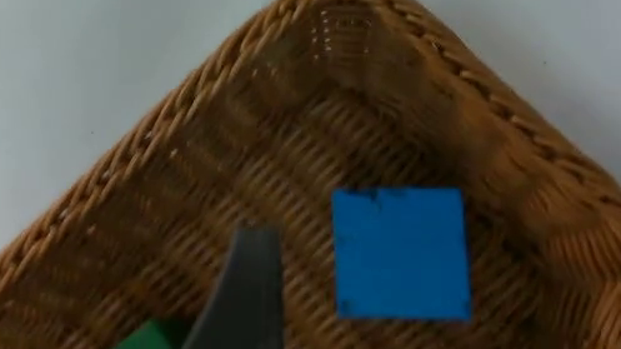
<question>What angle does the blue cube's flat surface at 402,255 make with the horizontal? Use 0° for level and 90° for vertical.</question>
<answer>1°</answer>
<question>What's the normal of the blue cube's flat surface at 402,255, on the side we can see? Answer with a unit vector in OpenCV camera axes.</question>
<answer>x=-0.08, y=-0.09, z=-0.99</answer>
